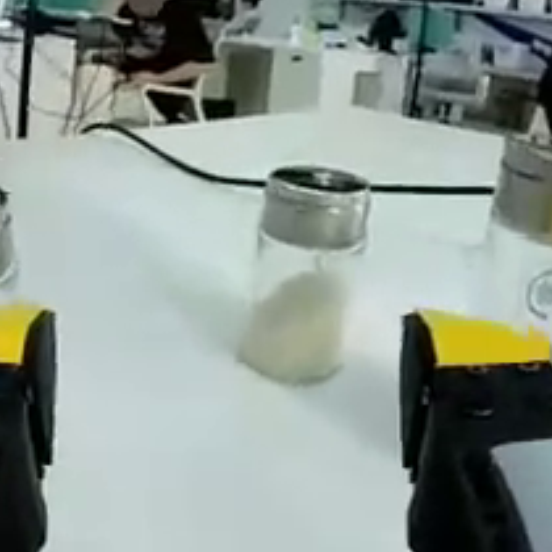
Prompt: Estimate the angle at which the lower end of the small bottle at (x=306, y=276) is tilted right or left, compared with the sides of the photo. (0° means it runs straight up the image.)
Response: 10 degrees left

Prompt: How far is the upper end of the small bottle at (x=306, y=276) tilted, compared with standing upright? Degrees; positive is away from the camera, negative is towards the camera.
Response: 1

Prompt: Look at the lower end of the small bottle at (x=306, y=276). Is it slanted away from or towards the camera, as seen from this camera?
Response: away

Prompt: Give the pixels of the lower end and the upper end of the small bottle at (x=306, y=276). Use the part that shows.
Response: (x=286, y=383) and (x=323, y=167)

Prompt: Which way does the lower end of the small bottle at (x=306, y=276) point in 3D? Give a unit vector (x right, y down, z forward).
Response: (-0.13, 0.90, 0.41)

